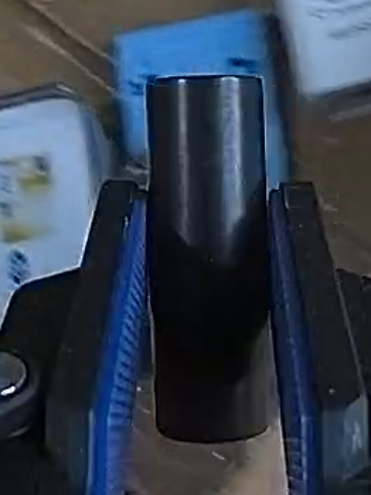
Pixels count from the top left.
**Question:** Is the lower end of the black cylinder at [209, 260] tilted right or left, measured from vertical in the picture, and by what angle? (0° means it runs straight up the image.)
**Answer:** 2° right.

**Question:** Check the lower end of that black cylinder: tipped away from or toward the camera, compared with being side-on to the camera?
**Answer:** Away from the camera.

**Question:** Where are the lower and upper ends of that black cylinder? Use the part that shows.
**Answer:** [214, 442] and [204, 76]

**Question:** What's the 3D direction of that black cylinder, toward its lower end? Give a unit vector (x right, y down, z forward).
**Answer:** (0.03, 0.98, 0.18)

